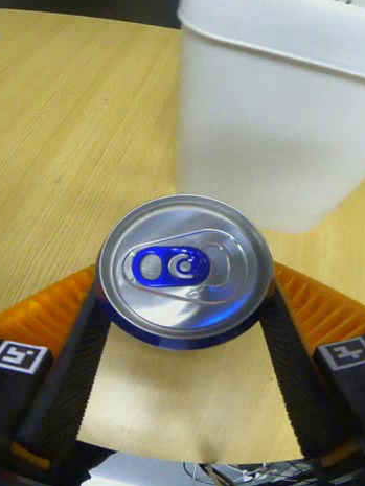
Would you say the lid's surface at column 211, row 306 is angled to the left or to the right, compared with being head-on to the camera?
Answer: right
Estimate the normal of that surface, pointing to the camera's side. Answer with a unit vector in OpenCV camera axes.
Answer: x=0.08, y=-0.09, z=-0.99
